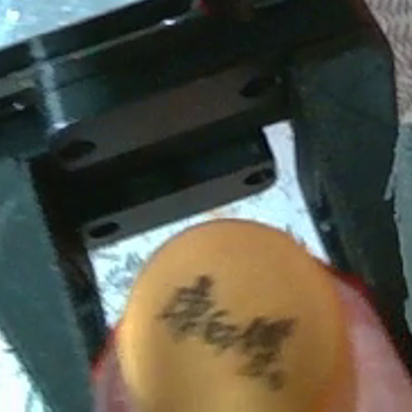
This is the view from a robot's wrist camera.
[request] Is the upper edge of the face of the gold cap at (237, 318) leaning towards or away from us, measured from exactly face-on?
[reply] away
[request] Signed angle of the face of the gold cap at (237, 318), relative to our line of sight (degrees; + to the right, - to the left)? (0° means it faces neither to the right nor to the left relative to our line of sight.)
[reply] -5
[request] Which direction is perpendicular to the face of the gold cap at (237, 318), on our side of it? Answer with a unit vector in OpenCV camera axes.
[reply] x=-0.11, y=-0.34, z=-0.93
